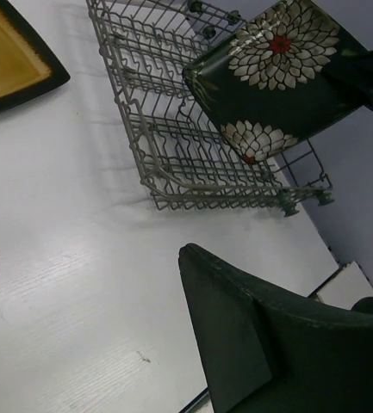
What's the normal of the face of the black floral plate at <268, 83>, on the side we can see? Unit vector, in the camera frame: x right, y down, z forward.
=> x=-0.17, y=-0.07, z=-0.98
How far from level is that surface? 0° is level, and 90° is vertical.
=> 56°
